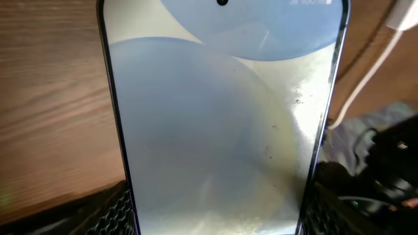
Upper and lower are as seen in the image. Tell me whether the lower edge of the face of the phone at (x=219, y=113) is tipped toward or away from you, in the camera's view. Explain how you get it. Normal (right, down, forward): [-0.01, 0.34, -0.94]
Result: away
